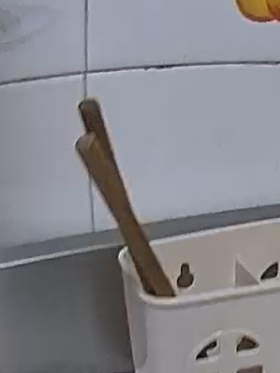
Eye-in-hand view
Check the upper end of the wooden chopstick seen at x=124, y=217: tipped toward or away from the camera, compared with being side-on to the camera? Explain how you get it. Ends: upper x=86, y=132; lower x=165, y=301
Axis, lower to upper (right, down, forward): x=-0.29, y=-0.69, z=-0.67
Result: Toward.
